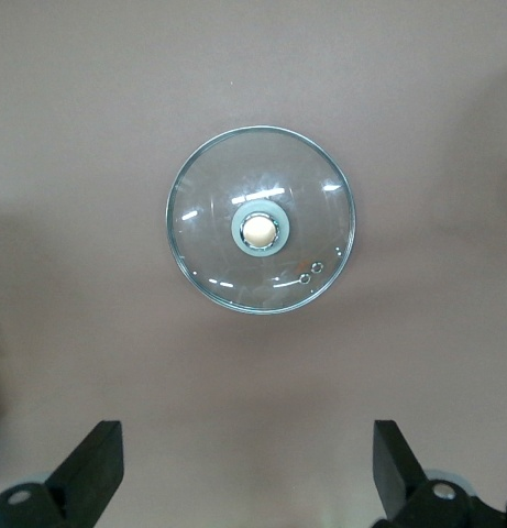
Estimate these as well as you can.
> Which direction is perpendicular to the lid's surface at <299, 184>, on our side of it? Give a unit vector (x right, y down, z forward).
[-0.06, 0.24, -0.97]
